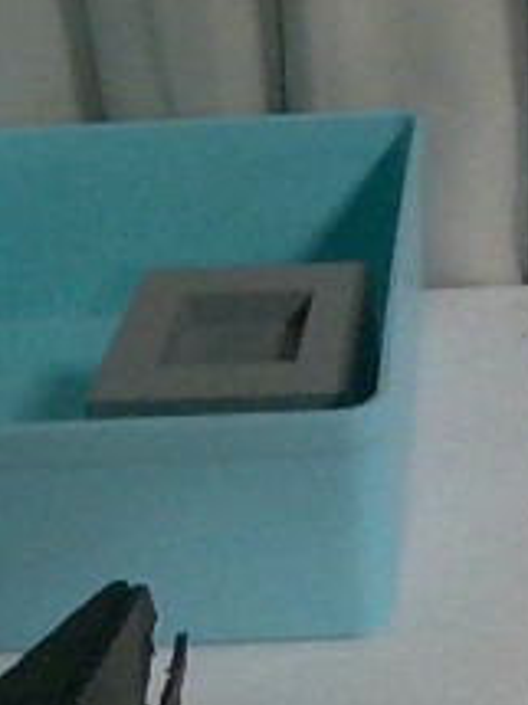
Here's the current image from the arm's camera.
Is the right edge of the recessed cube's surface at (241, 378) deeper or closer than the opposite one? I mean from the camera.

closer

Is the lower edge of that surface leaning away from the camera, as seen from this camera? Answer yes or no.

no

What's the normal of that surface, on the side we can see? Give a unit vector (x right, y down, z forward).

(-0.16, -0.80, -0.58)

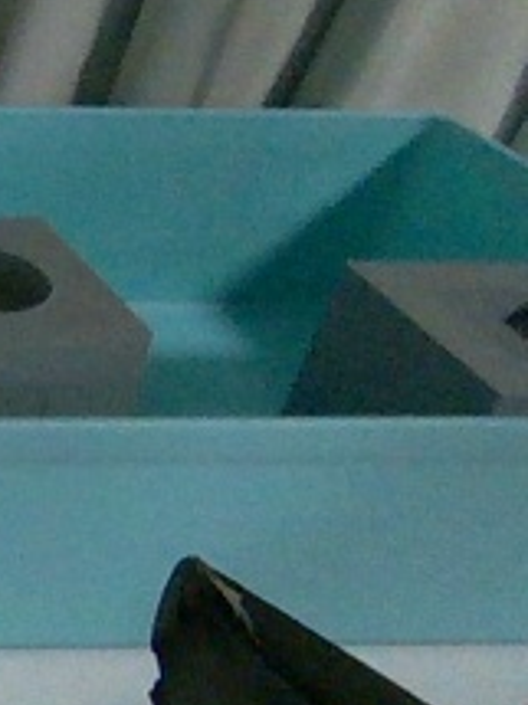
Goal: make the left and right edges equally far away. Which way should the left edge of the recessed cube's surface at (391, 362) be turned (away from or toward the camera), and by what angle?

turn it 53 degrees toward the camera

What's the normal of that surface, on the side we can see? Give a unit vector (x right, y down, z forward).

(-0.83, 0.05, -0.55)

